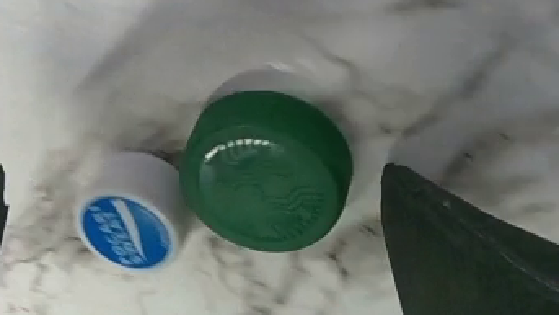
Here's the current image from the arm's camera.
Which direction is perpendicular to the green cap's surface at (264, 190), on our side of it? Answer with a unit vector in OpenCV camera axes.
[-0.16, 0.53, -0.83]
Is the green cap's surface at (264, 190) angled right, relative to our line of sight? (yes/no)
no
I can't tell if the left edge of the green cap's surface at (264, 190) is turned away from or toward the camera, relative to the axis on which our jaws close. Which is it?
away from the camera
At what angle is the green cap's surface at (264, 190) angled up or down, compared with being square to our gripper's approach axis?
22 degrees up
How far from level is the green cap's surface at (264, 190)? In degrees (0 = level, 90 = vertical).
4 degrees
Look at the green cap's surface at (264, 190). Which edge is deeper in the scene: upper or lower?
the lower edge
